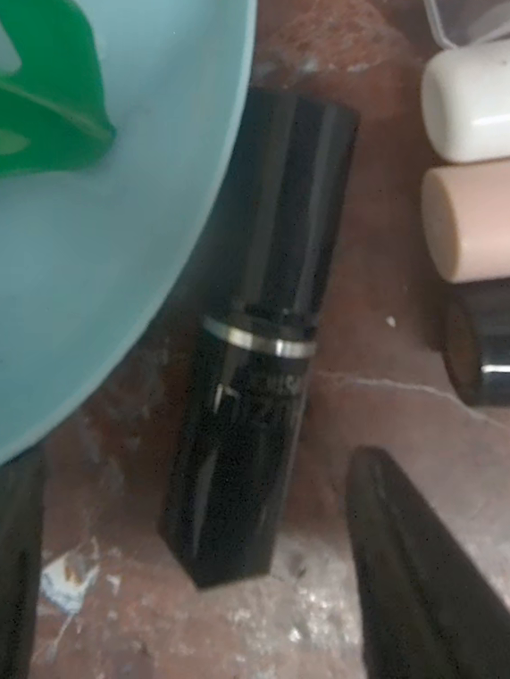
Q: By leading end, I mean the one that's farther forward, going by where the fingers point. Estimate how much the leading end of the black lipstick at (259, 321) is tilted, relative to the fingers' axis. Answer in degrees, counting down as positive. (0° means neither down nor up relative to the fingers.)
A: -57
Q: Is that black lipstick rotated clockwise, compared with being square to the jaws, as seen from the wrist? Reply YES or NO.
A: YES
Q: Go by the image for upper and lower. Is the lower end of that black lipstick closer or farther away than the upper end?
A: farther away
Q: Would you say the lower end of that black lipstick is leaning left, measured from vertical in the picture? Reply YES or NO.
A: YES
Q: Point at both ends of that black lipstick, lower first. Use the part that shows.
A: (206, 589) and (303, 96)
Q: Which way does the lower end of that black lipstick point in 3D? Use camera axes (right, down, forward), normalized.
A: x=-0.22, y=0.96, z=0.17
